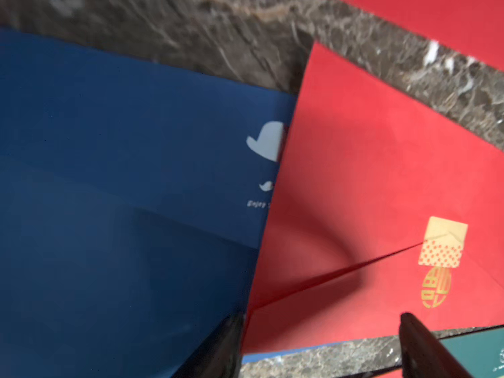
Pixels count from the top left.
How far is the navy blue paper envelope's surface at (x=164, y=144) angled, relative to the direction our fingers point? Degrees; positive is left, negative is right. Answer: -21
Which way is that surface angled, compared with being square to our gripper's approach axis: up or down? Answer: Up.
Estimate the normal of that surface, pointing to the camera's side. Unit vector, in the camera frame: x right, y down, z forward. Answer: (0.09, 0.17, -0.98)
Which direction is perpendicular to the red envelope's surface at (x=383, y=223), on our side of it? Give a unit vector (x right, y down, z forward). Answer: (0.12, 0.17, -0.98)
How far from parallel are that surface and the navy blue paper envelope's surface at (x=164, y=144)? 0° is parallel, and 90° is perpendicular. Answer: 2°.
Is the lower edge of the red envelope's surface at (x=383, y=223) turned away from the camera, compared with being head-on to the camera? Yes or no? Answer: Yes.
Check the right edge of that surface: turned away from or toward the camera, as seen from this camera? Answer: Away from the camera.
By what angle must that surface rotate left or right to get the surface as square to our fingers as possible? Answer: Turn it left by 23°.
